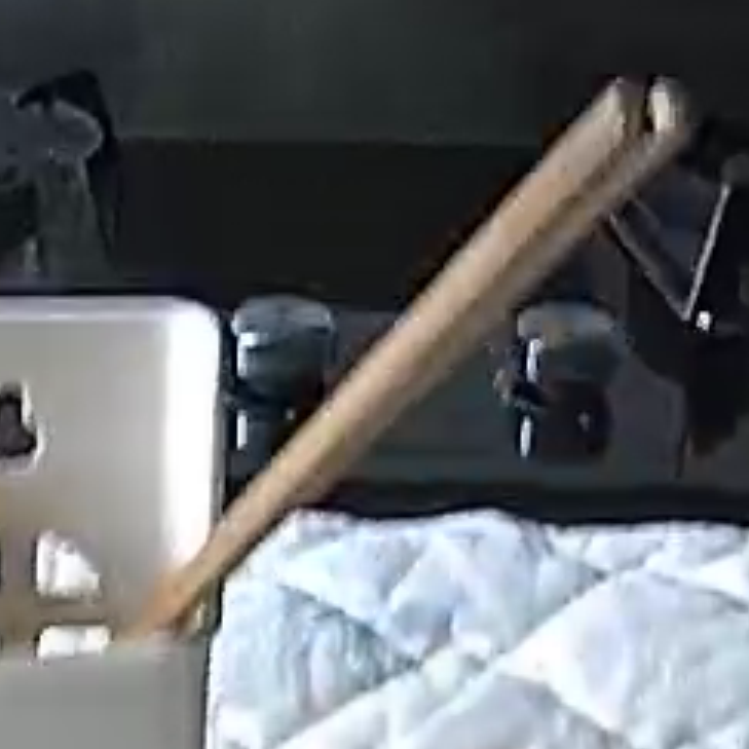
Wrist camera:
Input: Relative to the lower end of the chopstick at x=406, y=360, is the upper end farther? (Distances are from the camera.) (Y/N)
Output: N
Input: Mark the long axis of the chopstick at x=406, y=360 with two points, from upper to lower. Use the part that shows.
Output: x=672, y=81 and x=136, y=641
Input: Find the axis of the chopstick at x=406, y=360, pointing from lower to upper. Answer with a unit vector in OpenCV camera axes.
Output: [0.61, -0.64, -0.46]
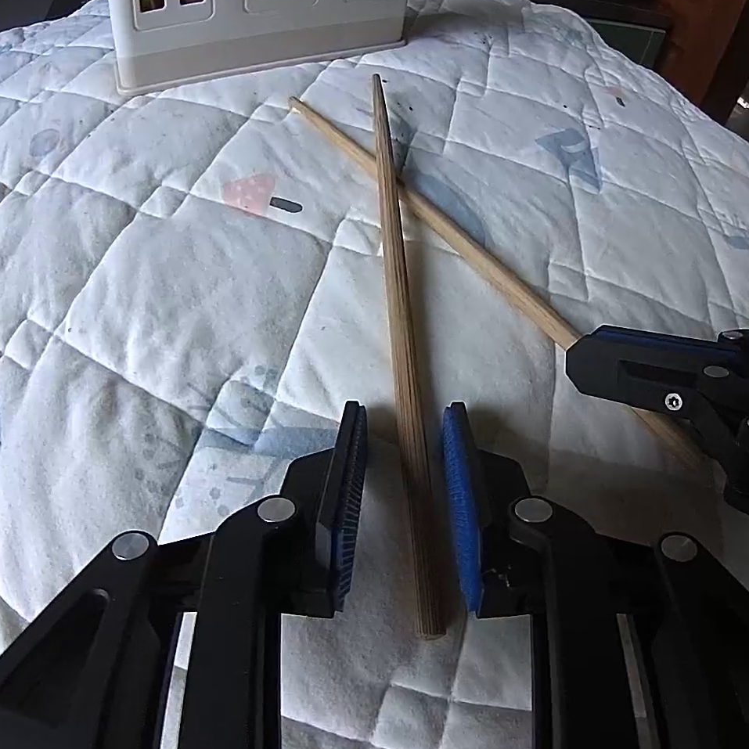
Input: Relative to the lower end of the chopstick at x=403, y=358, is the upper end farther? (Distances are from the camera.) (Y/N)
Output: Y
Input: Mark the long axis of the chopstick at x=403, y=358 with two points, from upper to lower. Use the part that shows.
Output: x=376, y=74 and x=433, y=638
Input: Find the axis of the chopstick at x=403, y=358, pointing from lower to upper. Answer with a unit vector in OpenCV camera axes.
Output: [-0.05, -0.88, 0.47]
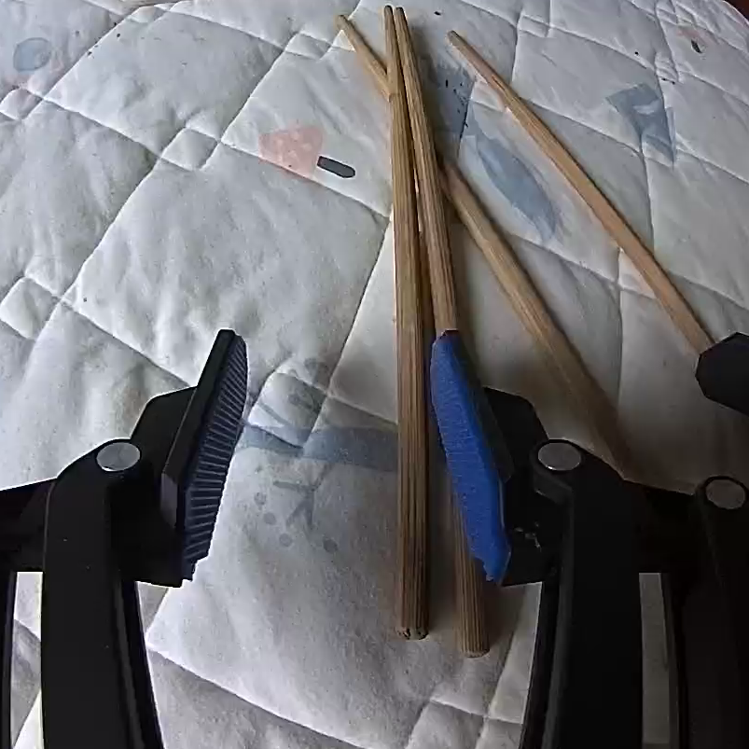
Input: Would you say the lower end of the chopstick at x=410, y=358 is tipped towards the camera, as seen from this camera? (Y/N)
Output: Y
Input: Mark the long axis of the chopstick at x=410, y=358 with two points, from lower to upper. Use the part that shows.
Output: x=412, y=638 and x=397, y=75
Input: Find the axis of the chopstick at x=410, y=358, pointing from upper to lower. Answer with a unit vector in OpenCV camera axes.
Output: [0.00, 0.91, -0.42]
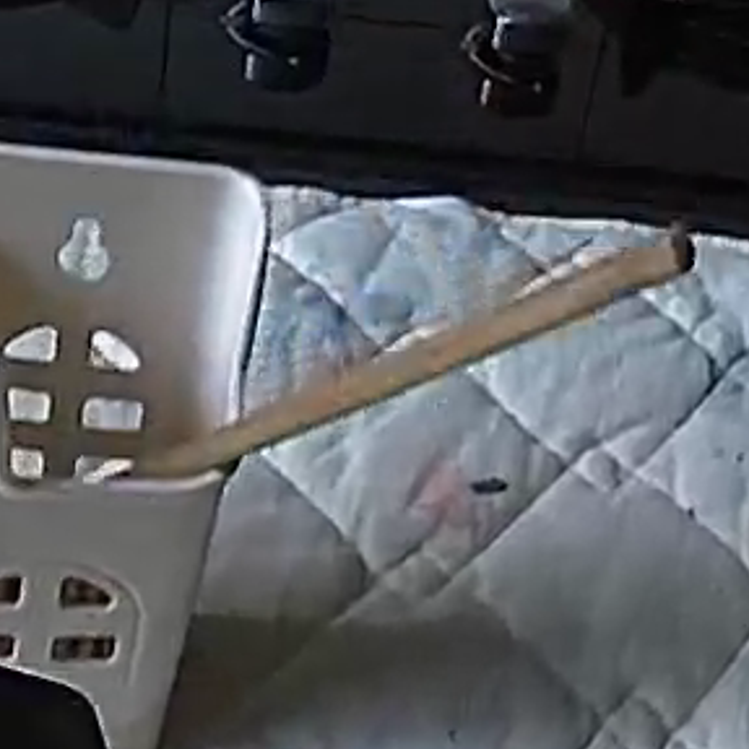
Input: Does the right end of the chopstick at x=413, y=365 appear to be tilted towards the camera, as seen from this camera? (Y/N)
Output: Y
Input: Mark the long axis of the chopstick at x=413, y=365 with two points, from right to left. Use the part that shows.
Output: x=689, y=240 and x=130, y=480
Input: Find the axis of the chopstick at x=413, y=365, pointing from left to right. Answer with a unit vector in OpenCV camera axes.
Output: [0.69, -0.28, -0.67]
